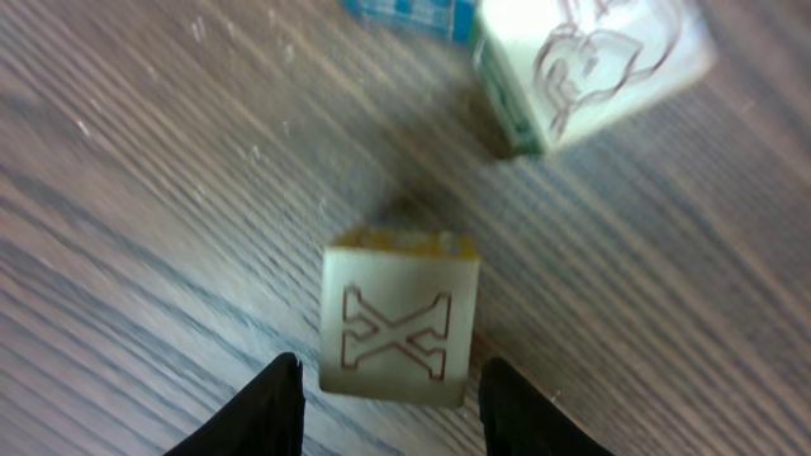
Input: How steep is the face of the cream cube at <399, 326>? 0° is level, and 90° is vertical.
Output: 0 degrees
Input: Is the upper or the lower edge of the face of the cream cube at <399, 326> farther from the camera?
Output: The lower edge
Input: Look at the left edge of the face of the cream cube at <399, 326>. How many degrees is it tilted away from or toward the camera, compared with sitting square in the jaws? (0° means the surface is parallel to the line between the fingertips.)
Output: Away from the camera by 5 degrees
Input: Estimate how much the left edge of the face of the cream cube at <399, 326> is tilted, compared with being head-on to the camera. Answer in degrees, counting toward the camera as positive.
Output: -6
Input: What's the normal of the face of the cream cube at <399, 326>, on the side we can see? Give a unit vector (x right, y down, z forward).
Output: x=-0.09, y=0.15, z=-0.98
